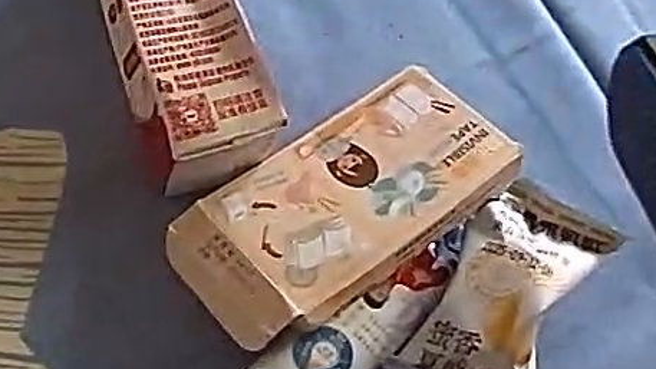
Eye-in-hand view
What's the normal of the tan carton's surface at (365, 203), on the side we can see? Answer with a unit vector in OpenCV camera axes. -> (0.03, -0.54, -0.84)
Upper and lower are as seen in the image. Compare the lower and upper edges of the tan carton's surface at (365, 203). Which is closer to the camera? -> Lower.
